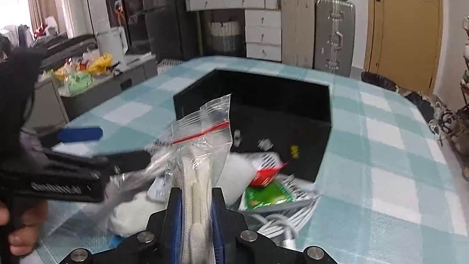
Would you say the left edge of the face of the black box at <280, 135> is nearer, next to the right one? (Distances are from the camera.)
No
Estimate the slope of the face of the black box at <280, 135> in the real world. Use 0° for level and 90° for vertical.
86°
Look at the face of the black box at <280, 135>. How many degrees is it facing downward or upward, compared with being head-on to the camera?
29° down
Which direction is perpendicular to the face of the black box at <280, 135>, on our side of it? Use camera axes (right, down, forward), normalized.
[-0.34, 0.46, -0.82]
